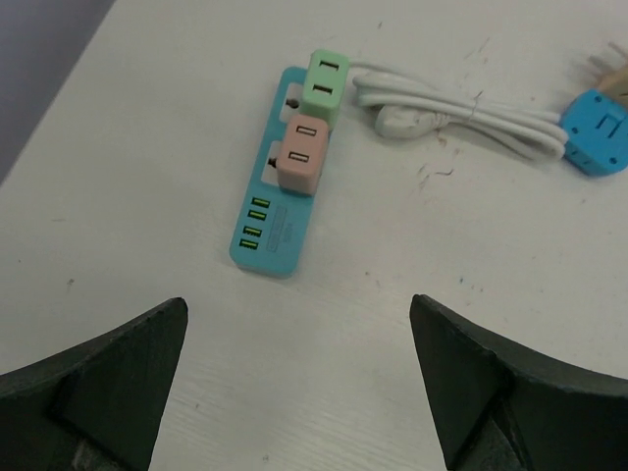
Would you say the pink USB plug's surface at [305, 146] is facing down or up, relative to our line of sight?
up

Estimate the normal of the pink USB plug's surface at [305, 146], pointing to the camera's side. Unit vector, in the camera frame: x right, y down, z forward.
[0.05, -0.14, -0.99]

